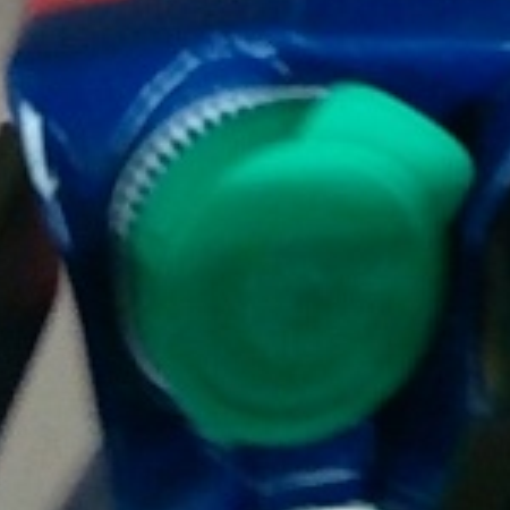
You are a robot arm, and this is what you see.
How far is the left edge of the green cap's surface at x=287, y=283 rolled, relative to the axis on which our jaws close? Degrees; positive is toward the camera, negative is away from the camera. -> 7
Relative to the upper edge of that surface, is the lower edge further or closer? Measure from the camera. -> further
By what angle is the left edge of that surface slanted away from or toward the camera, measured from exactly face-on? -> toward the camera by 6 degrees
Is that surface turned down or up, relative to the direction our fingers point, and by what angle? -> down by 2 degrees
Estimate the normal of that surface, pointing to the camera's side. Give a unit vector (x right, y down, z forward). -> (0.06, 0.47, -0.88)
